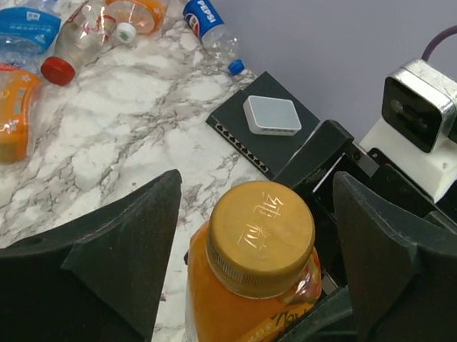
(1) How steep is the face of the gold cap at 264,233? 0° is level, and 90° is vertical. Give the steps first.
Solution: Normal (right, down, forward): [0.11, -0.60, -0.79]
Up: [0.42, -0.45, -0.79]
Result: 20 degrees.
